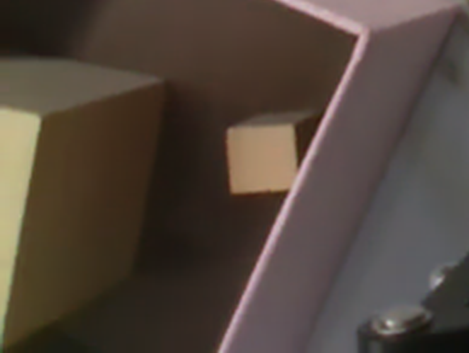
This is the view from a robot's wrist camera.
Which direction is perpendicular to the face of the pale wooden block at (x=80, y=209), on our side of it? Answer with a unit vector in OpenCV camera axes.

x=0.90, y=0.21, z=-0.37

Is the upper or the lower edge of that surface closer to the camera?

Upper

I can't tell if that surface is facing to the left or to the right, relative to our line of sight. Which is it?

Right

